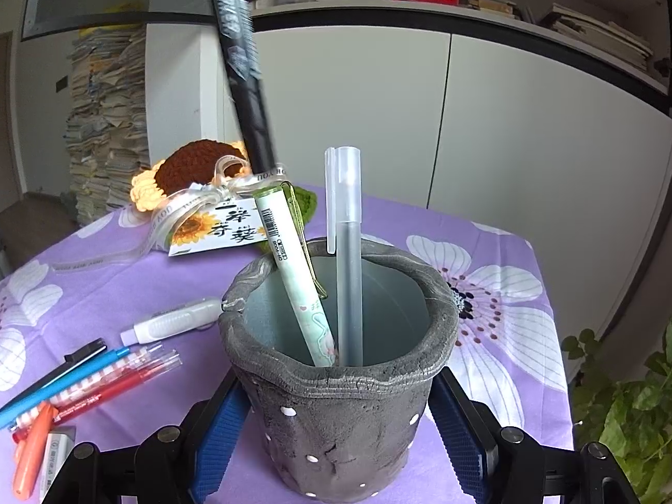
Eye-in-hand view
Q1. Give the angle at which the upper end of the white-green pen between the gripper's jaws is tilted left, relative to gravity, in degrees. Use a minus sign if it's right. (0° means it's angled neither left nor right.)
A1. 17

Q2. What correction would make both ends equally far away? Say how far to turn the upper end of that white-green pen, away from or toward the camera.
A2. Turn it 10° away from the camera

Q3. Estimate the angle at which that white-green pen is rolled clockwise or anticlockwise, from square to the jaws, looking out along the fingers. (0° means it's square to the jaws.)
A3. 15° anticlockwise

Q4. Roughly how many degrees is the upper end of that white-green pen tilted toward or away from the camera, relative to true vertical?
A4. 23° away from the camera

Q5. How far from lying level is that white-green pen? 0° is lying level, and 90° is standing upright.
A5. 63°

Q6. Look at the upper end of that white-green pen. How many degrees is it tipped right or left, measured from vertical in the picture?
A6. 16° left

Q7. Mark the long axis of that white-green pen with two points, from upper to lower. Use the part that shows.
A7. (268, 171) and (327, 368)

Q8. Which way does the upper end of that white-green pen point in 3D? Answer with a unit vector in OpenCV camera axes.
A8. [-0.26, -0.96, -0.14]

